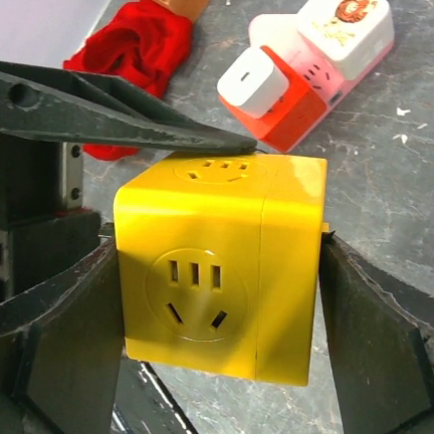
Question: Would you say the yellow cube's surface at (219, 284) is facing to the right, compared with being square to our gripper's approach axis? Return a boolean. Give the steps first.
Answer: Normal (right, down, forward): (-0.18, 0.32, -0.93)
Fingers: (0.02, -0.81, 0.59)
Result: false

